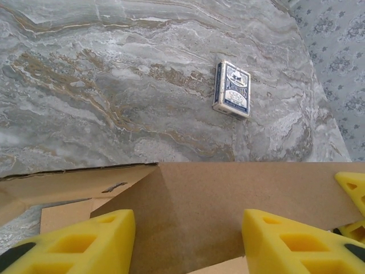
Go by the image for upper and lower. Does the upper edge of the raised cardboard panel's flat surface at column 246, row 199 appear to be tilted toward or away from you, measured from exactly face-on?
Away from me.
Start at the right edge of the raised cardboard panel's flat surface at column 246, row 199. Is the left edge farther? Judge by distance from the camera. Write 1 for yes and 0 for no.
0
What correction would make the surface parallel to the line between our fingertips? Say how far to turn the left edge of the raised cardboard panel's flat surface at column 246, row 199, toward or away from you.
Turn it 24 degrees away from me.
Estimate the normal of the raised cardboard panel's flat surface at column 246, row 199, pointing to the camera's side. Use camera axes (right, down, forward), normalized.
(0.39, -0.68, -0.61)
